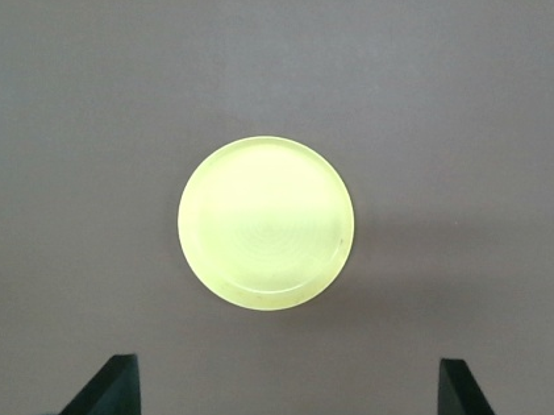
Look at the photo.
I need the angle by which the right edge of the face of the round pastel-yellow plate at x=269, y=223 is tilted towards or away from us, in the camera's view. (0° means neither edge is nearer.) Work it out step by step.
Normal (right, down, forward): (-0.10, 0.12, -0.99)
Result: 7 deg towards us
